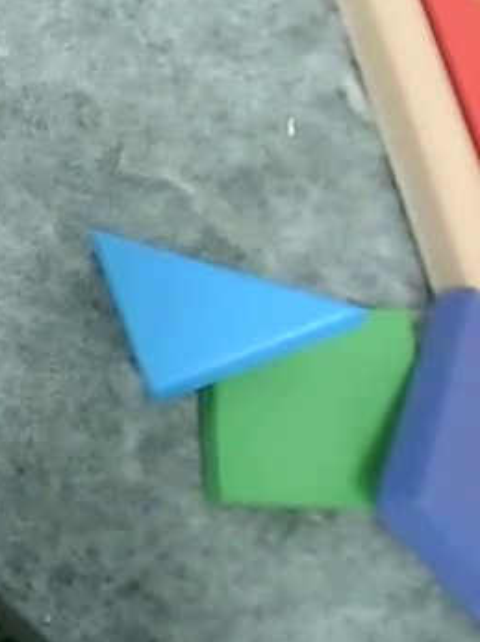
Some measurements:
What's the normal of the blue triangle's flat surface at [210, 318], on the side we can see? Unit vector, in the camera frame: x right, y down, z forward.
x=-0.06, y=-0.33, z=-0.94

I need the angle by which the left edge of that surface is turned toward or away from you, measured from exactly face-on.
away from me by 5 degrees

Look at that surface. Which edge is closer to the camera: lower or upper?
the lower edge

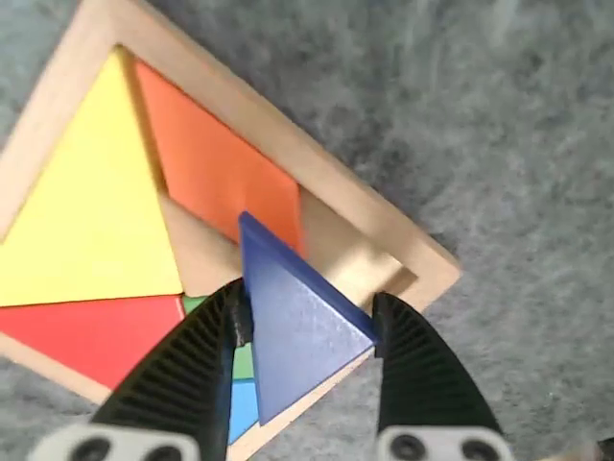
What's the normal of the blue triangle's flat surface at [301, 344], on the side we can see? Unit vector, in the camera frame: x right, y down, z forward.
x=-0.21, y=0.40, z=-0.89

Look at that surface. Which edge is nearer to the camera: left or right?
the right edge

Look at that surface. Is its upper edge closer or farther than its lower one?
closer

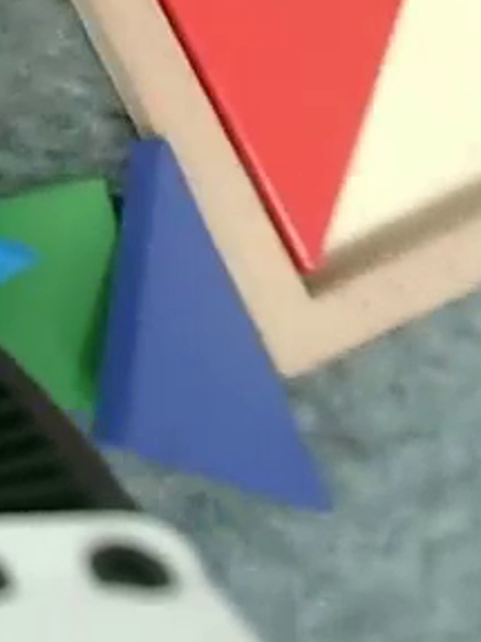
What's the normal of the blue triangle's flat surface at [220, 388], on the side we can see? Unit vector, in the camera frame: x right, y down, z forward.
x=0.69, y=0.12, z=-0.71

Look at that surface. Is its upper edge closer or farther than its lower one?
closer

